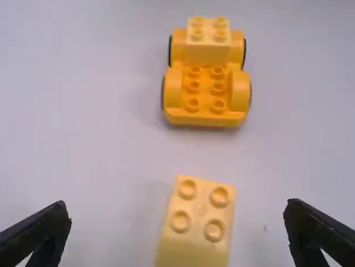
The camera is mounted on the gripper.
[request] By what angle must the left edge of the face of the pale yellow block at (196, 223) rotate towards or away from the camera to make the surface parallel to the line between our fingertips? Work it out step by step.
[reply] Normal (right, down, forward): x=-0.04, y=-0.53, z=-0.85
Line between the fingertips: x=1.00, y=-0.01, z=0.00
Result: turn it 2° towards the camera
